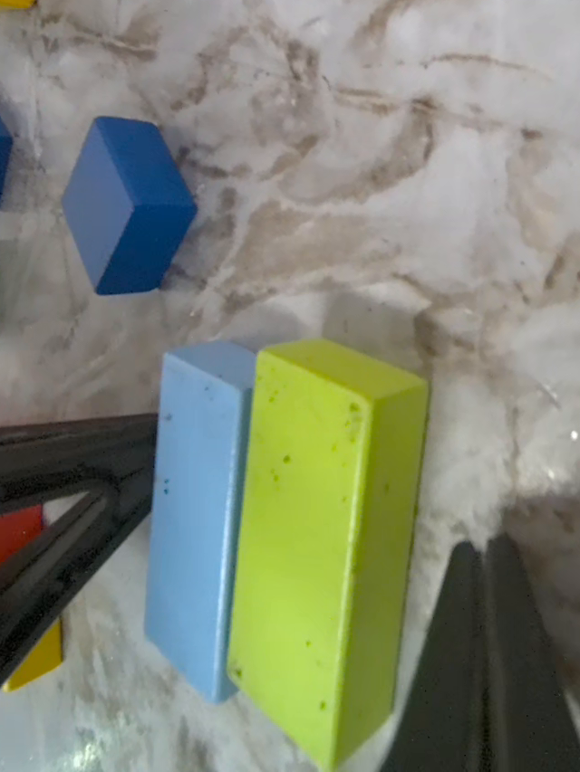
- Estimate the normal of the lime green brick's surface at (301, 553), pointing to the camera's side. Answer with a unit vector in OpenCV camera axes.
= (-0.78, 0.17, -0.60)
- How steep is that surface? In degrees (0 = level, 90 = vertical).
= 1°
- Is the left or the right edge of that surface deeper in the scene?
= The left edge
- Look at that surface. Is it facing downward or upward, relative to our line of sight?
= Downward
